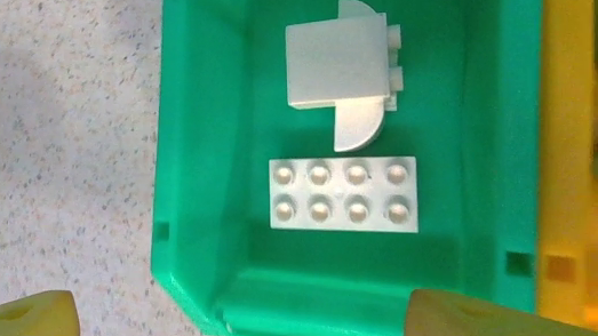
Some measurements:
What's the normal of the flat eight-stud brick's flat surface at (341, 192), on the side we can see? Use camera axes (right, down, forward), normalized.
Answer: (-0.24, 0.02, -0.97)
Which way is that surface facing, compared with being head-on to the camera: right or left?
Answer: Left.
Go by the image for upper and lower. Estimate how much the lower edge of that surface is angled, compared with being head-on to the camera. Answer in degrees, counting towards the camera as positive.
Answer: -4
